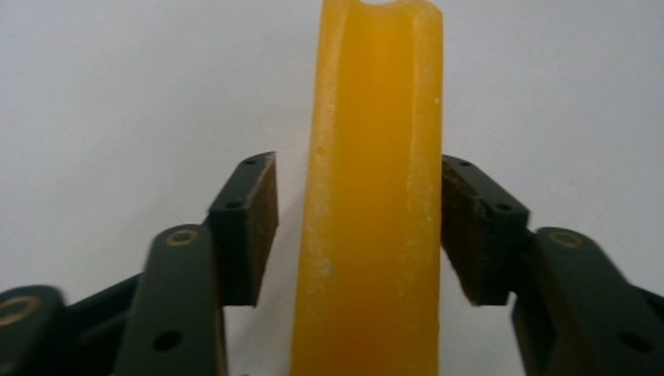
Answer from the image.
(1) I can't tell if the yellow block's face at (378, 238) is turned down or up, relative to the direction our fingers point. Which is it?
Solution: Up
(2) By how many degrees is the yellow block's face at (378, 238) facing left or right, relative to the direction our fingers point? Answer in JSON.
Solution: {"direction": "right", "degrees": 1}
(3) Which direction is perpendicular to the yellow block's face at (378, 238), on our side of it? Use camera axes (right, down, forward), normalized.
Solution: (0.02, -0.23, -0.97)
